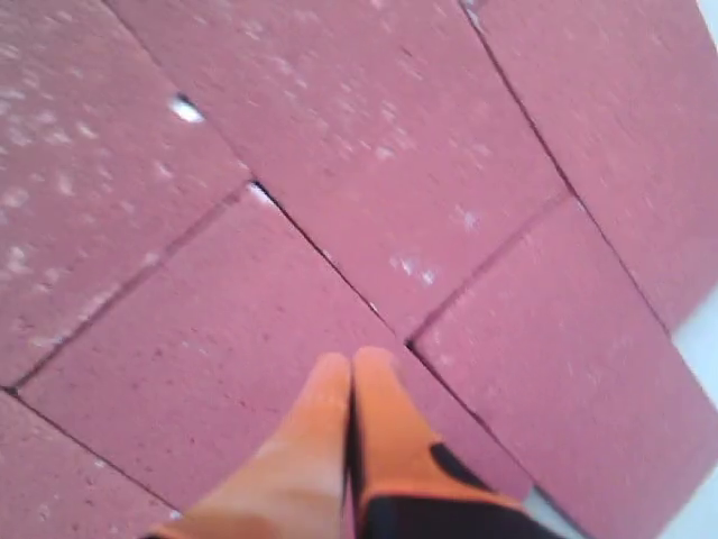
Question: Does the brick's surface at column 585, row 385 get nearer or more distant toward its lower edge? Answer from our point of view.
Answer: more distant

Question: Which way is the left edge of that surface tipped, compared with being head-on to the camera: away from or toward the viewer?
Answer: toward

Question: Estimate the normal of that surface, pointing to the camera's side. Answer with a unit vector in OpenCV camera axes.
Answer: x=0.35, y=0.21, z=-0.91

